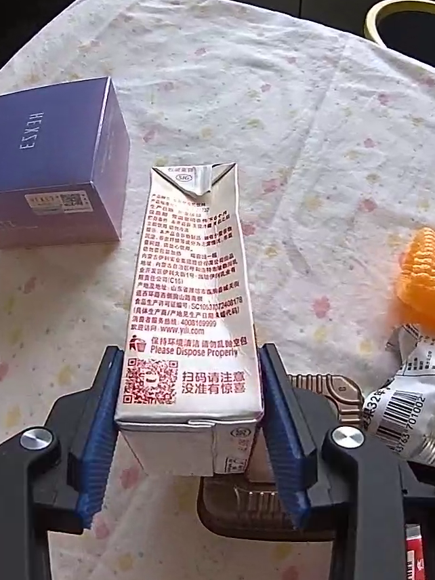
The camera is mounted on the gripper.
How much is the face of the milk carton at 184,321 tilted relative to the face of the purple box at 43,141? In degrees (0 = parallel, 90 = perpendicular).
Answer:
19°
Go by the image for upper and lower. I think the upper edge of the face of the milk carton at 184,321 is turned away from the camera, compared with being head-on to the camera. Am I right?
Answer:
yep
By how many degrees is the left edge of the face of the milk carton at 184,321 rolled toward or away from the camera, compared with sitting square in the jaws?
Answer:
0°
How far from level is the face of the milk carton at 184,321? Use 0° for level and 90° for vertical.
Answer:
19°
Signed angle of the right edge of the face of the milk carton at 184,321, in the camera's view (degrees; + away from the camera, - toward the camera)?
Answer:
1
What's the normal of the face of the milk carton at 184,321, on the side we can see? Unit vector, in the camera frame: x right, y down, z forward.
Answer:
x=0.07, y=-0.65, z=-0.76
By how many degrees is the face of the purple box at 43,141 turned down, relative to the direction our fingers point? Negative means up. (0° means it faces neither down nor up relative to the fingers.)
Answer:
-42
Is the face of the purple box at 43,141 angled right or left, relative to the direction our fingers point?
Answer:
left
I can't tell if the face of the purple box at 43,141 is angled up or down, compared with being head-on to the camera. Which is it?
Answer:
up
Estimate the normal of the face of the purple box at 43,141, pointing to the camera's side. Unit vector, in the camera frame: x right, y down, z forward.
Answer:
x=-0.02, y=-0.39, z=-0.92
